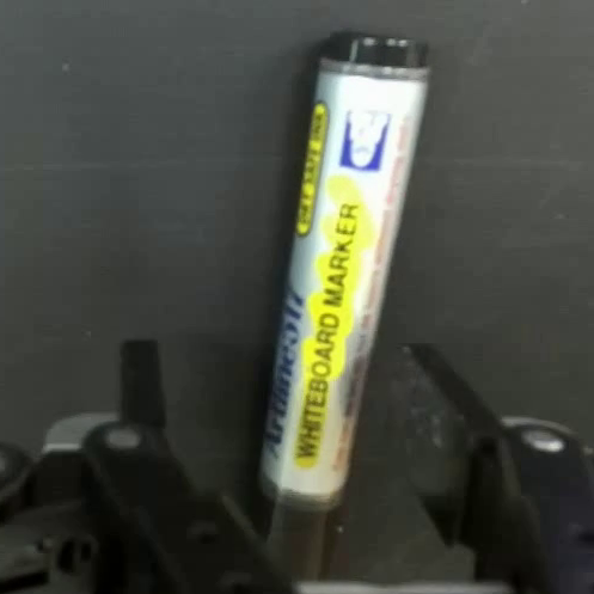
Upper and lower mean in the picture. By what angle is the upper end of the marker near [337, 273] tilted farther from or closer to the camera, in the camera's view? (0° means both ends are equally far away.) 21° closer
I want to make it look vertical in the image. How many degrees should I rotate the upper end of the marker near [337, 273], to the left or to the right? turn it 9° left
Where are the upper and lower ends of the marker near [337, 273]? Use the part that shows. [373, 34] and [301, 504]
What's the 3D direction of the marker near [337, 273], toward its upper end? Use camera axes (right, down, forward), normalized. (0.12, -0.93, -0.36)
